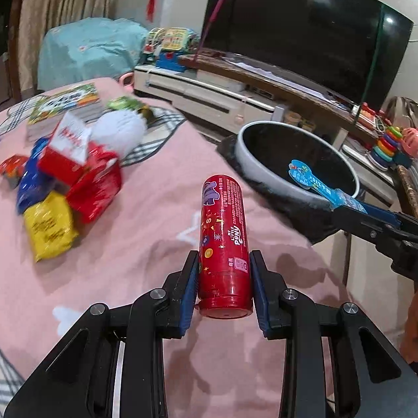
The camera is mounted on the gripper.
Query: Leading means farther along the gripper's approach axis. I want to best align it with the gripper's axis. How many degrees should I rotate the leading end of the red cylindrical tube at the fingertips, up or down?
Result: turn it down by 37°
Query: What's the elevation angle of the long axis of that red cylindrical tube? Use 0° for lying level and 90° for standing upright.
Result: 3°
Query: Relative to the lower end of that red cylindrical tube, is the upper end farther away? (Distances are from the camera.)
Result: yes
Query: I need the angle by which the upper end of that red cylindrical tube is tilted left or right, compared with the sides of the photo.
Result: left by 2°
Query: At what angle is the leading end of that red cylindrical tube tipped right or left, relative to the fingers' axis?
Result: left by 2°
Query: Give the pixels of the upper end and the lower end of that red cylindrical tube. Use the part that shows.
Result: <221, 174> and <227, 318>
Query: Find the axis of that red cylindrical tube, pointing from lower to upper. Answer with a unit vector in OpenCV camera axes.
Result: x=0.01, y=-0.80, z=0.60
